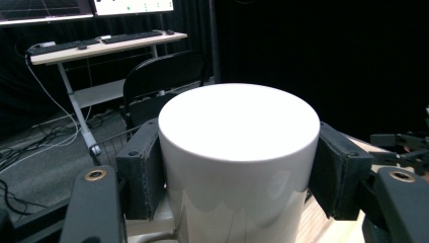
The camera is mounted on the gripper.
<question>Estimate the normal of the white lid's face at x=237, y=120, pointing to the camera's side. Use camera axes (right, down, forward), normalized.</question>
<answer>[0.00, -0.84, -0.54]</answer>
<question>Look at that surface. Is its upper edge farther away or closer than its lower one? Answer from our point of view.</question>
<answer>Farther away.</answer>
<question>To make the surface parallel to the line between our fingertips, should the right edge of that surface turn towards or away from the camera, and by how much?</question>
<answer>0°.</answer>
